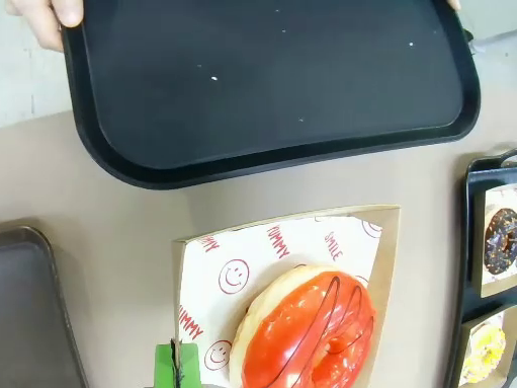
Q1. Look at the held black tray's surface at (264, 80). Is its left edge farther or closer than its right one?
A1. Closer.

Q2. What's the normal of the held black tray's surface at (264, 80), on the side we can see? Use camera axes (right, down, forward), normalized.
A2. x=0.26, y=0.15, z=-0.95

